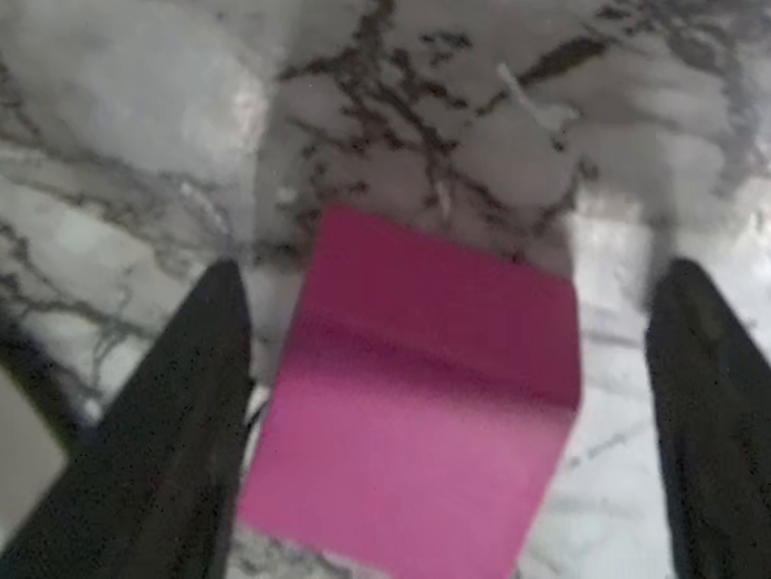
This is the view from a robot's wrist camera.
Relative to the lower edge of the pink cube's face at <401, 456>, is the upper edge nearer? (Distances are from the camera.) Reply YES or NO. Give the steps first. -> Normal (right, down, forward): x=-0.13, y=0.65, z=-0.75
Result: YES
